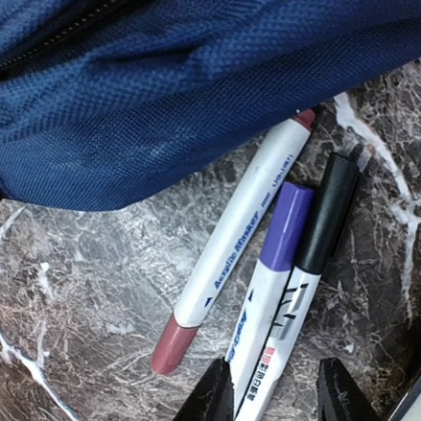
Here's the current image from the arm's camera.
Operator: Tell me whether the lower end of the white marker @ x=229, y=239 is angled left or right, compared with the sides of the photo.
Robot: Left
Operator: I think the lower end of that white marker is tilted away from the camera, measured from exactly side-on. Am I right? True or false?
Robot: True
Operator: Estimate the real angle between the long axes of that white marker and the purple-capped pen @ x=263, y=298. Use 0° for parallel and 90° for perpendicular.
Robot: 13 degrees
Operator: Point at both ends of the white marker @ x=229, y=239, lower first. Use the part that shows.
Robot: x=157, y=373 and x=305, y=107
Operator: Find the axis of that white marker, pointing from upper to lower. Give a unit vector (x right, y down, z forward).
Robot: [-0.46, 0.86, 0.23]
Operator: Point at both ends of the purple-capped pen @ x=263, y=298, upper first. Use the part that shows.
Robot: x=300, y=186 and x=225, y=409
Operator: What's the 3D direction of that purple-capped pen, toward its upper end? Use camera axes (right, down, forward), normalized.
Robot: [0.26, -0.94, -0.21]
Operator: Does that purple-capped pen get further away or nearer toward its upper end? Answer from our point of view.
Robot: Nearer
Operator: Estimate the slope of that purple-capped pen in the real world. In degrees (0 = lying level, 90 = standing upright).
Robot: 0 degrees
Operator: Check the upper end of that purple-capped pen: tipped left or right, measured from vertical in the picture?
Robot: Right
